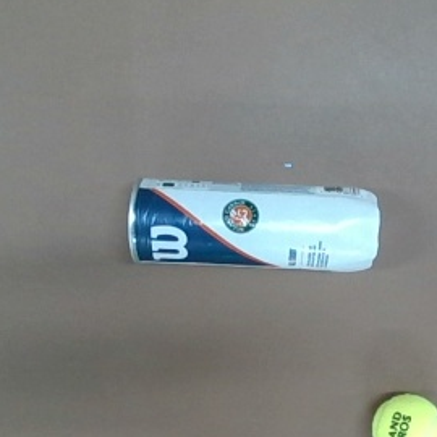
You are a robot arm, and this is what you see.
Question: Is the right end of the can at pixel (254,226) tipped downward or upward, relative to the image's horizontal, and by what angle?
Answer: Down by 3 degrees.

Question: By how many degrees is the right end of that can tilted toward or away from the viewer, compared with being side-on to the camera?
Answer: Toward by 1 degree.

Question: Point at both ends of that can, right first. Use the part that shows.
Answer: (379,233) and (128,219)

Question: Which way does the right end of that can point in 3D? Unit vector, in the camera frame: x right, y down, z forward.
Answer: x=1.00, y=0.05, z=-0.07

